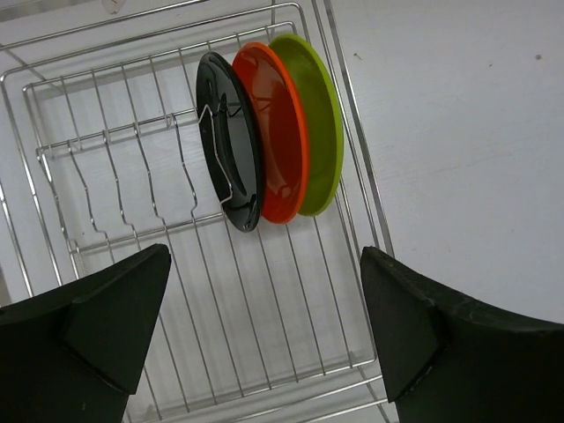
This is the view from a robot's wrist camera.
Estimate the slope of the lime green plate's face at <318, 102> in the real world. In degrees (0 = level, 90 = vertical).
69 deg
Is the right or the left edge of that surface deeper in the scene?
left
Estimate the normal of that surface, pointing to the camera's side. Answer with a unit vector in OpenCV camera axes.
[-0.89, 0.21, -0.42]
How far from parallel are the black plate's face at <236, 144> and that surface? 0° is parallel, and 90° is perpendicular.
2 deg
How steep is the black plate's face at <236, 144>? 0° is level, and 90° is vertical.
70 deg
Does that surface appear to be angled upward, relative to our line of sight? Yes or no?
no
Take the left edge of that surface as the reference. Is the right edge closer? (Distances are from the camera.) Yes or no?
yes
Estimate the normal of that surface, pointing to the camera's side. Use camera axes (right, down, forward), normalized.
[-0.88, 0.25, -0.40]
